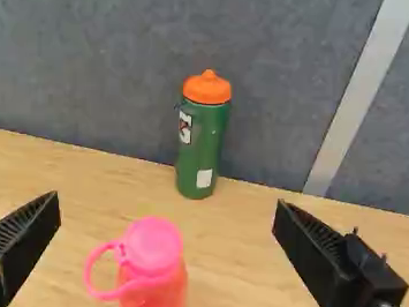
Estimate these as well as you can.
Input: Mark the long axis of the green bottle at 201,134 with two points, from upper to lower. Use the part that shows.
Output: 209,69 and 193,198
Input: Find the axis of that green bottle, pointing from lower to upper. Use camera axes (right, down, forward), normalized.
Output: (0.12, -0.83, -0.54)
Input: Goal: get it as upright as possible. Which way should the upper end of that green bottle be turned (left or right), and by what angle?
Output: Turn it right by 1°
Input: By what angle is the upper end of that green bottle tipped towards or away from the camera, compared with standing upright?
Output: Away by 5°
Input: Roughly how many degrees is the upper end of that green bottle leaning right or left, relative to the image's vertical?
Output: Right by 7°
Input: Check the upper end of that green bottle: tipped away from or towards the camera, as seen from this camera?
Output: Towards
